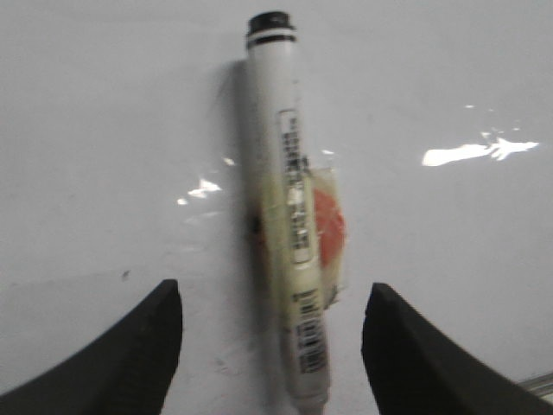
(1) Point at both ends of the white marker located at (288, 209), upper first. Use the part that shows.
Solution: (263, 13) and (315, 414)
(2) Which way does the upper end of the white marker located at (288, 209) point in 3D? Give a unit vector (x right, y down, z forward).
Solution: [-0.13, -0.99, -0.04]
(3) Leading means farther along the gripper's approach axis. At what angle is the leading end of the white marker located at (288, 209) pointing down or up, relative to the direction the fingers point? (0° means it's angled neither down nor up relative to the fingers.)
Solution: Up by 69 deg
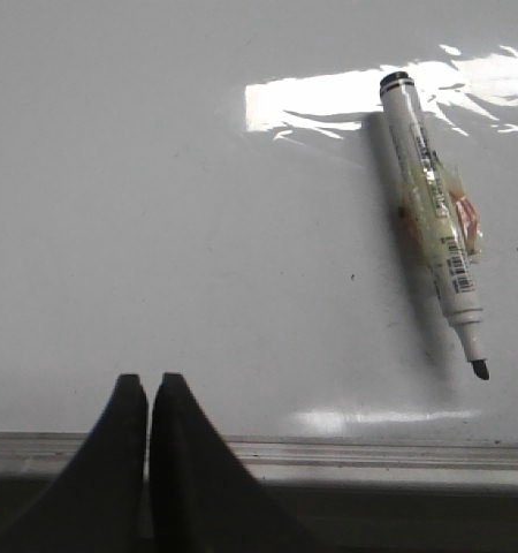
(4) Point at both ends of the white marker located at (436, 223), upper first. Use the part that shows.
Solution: (392, 73) and (483, 380)
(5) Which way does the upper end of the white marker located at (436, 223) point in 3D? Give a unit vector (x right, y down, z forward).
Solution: [-0.18, -0.96, 0.23]
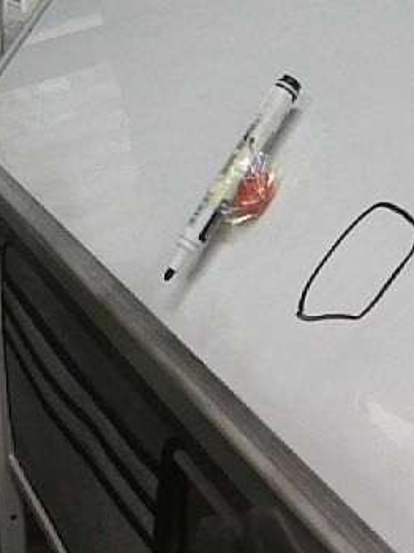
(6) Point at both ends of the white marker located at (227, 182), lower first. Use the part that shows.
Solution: (165, 280) and (294, 78)
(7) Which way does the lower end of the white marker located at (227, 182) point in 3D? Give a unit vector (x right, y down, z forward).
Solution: [-0.54, 0.84, -0.04]
